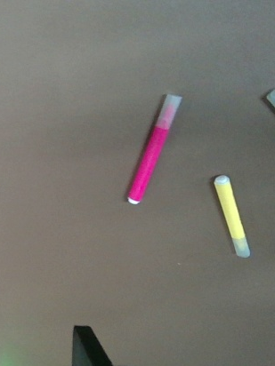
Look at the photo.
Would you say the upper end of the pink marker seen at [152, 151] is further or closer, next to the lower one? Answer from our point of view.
closer

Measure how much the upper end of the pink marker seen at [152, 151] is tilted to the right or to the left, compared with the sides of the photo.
to the right by 22°

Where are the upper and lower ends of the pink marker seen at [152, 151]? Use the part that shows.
[175, 95] and [132, 203]

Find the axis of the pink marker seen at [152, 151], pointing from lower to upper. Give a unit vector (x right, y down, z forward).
[0.31, -0.89, -0.33]

